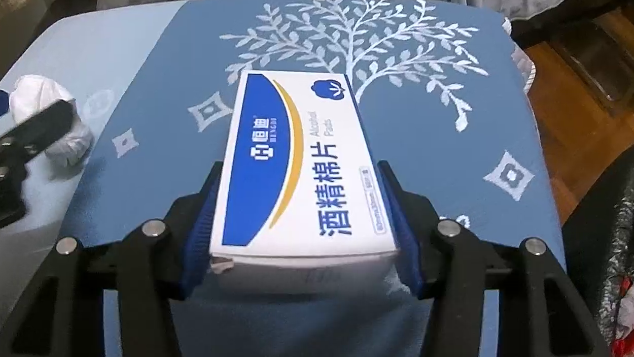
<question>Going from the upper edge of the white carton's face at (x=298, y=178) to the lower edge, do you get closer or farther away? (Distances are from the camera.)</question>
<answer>closer</answer>
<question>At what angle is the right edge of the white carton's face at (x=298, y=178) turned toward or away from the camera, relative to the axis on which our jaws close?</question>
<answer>away from the camera by 5°</answer>
